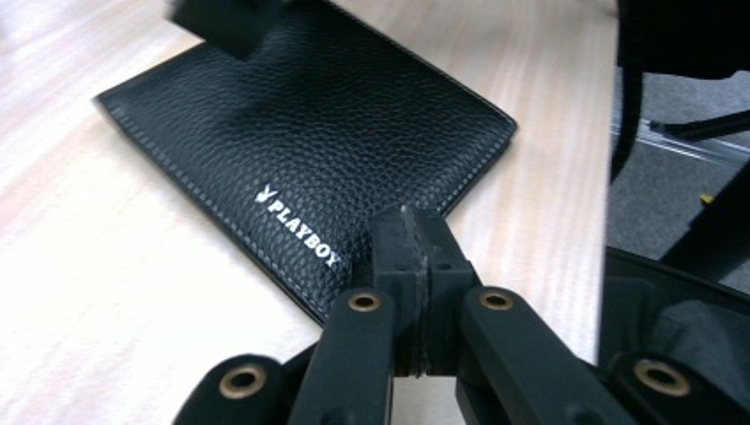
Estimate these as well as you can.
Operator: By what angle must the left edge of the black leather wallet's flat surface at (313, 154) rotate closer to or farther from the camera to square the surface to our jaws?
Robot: Turn it farther from the camera by 4 degrees
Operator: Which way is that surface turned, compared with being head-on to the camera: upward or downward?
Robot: Up
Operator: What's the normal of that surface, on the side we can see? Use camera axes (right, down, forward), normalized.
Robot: (0.08, -0.49, -0.87)
